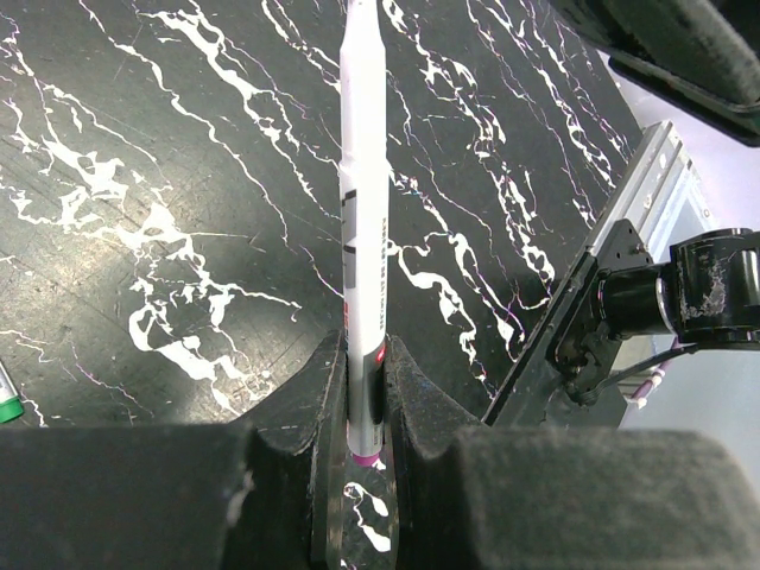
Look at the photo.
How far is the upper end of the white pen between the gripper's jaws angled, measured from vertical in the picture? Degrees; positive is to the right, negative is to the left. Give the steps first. Ends: upper (363, 0); lower (366, 464)
Result: 0
